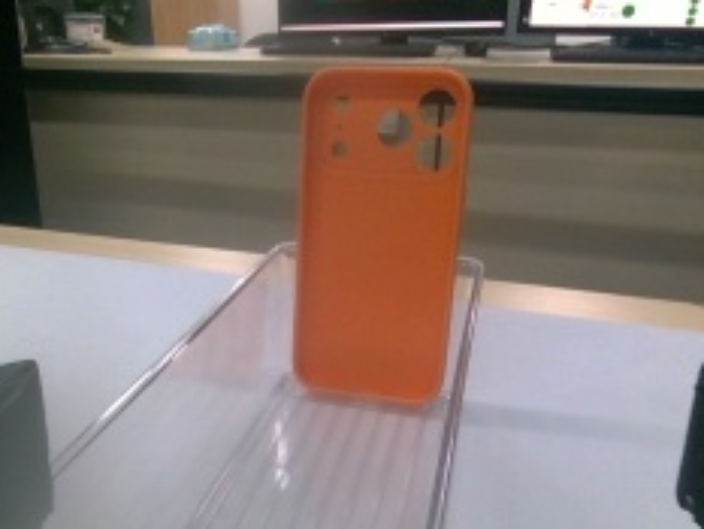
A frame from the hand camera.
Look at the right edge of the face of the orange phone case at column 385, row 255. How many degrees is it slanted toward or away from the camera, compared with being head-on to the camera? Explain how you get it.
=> Normal (right, down, forward): [-0.18, 0.13, -0.98]
Result: toward the camera by 7°
